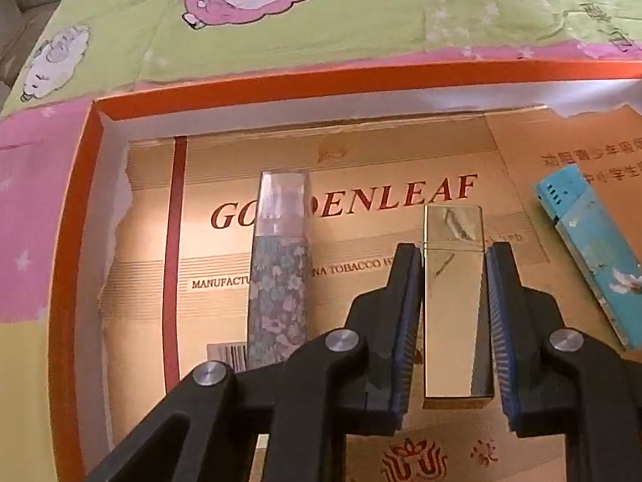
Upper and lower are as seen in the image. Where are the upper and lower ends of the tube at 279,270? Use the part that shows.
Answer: 286,170 and 278,371
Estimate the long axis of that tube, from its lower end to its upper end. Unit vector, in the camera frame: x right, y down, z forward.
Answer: (0.02, -0.88, 0.47)
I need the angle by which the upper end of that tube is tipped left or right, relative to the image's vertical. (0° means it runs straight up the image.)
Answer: 2° right
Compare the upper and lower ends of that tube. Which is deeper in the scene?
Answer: The upper end
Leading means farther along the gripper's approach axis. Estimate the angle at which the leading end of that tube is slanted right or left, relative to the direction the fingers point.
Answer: 11° left
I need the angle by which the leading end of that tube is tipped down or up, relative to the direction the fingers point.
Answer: 35° up
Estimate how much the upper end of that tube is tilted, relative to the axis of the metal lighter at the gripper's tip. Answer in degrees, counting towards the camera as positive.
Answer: -4
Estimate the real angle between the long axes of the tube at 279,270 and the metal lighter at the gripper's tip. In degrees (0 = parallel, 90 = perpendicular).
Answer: 8°
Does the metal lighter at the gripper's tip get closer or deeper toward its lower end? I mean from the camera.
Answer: Closer
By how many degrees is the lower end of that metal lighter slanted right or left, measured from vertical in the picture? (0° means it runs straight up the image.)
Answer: 1° right
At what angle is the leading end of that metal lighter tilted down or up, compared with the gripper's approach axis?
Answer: 36° up
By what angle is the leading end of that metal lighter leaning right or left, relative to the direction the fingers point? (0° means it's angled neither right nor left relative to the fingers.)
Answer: 1° left
